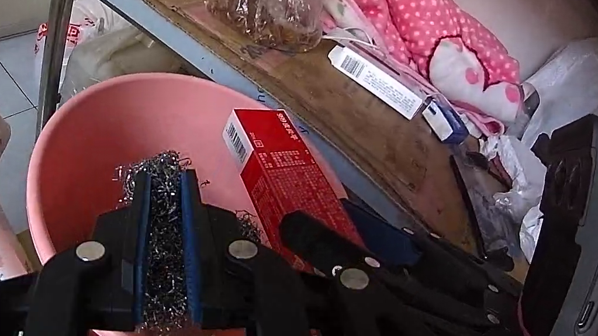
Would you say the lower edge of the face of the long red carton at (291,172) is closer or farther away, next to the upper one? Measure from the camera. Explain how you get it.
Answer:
Normal (right, down, forward): [0.42, -0.61, -0.67]
Result: closer
